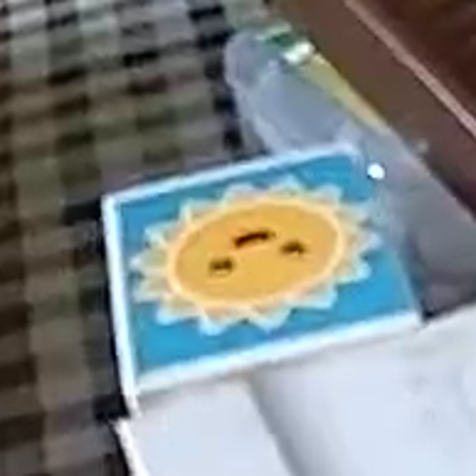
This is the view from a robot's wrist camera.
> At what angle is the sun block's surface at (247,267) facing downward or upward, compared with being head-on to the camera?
upward by 54 deg
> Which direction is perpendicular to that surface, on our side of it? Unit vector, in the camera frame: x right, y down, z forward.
[-0.18, -0.81, -0.56]
